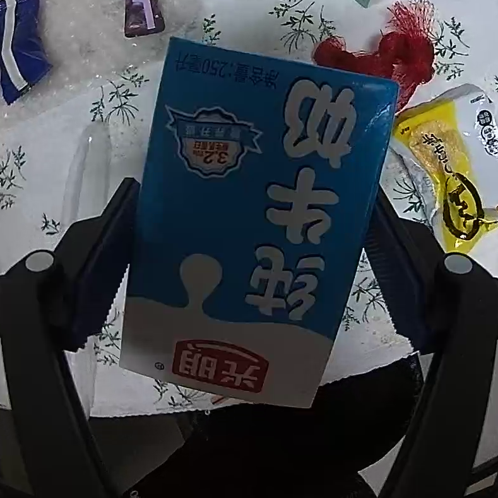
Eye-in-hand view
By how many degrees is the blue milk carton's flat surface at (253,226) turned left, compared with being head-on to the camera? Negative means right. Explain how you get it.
Normal (right, down, forward): (-0.06, 0.33, -0.94)
Result: 3

